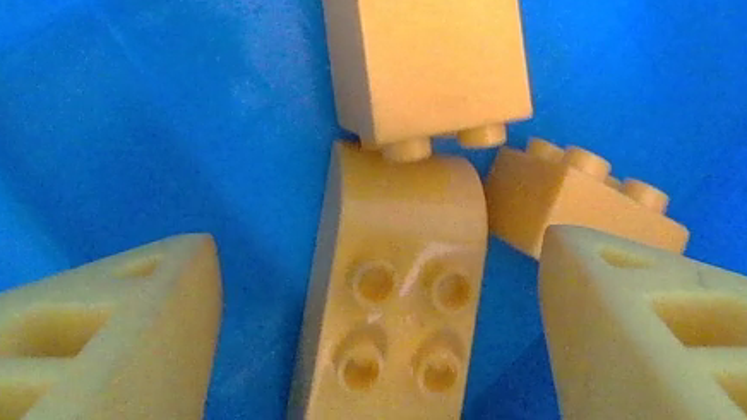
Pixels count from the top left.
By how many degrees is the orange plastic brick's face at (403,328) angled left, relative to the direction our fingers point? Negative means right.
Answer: -15
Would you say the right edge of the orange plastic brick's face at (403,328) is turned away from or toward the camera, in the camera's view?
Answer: away from the camera
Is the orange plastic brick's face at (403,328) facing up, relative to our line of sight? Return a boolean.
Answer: false
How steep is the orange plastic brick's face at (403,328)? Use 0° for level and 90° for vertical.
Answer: 4°
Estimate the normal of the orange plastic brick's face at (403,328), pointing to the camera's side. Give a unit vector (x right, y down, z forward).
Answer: (0.23, 0.27, -0.94)
